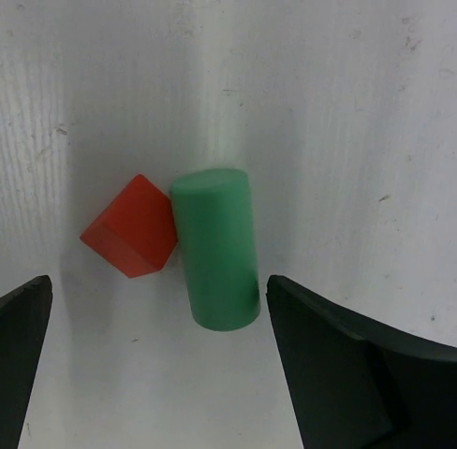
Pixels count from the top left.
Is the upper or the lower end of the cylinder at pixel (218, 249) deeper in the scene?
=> the lower end
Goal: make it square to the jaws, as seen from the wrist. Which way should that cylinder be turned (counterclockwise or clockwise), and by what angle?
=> turn it clockwise by 13°
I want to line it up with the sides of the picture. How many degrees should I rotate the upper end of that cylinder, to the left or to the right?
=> turn it to the right by 9°
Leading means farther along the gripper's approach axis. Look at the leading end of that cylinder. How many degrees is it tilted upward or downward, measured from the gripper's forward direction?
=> upward by 58°
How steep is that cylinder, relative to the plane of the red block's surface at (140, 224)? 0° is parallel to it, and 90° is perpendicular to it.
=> 18°
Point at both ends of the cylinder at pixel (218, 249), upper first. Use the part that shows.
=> (205, 170) and (230, 330)
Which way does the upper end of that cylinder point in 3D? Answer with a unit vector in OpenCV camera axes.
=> [-0.13, -0.94, -0.33]
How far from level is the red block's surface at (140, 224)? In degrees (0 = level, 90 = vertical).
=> 38°
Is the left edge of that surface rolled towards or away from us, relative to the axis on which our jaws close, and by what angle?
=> towards us by 28°
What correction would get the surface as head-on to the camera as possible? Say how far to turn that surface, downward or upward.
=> turn it downward by 9°
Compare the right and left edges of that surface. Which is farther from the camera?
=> the right edge
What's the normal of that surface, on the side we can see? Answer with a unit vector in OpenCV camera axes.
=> [0.61, -0.14, -0.78]
